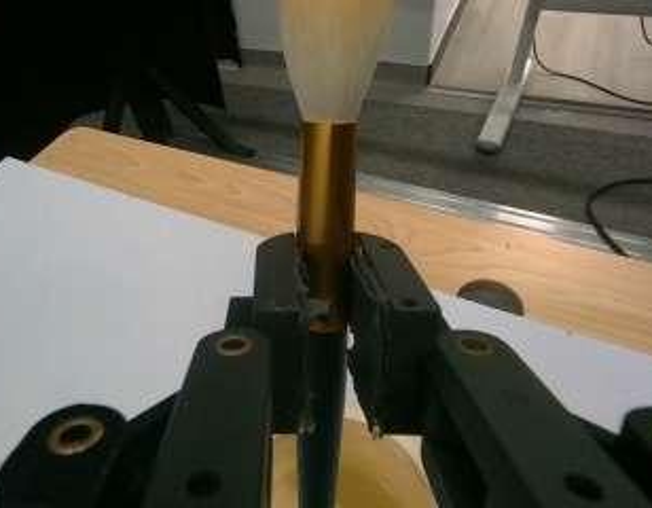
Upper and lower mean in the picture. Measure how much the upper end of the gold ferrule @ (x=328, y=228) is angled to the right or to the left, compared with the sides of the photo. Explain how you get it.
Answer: Ends: upper (x=325, y=122); lower (x=332, y=331)
Result: 2° left
